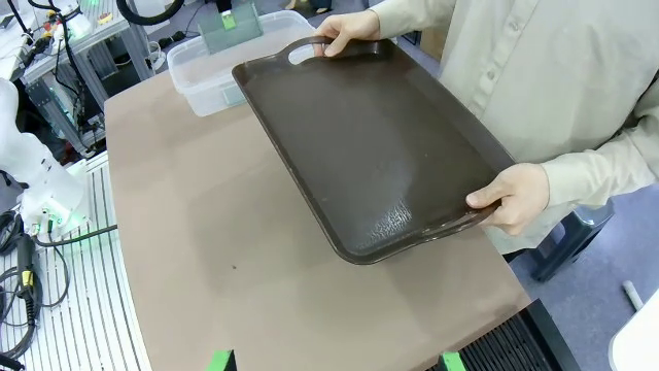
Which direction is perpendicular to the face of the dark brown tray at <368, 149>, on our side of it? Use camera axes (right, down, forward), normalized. [0.03, -0.60, -0.80]
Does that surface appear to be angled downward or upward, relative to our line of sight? Upward
